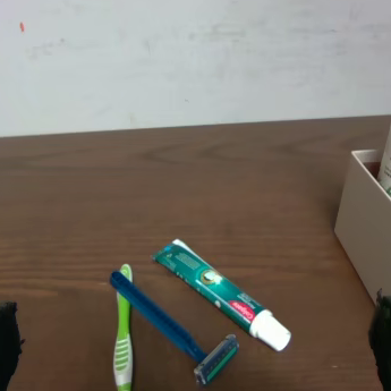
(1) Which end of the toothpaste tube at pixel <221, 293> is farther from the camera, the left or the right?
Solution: The left end
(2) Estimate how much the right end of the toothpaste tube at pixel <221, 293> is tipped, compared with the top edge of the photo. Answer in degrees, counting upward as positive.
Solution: -39
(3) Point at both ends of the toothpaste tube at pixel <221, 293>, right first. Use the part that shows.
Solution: <286, 345> and <162, 245>
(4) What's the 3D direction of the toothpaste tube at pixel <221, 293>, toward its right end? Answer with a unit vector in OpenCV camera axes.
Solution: (0.65, 0.38, -0.66)
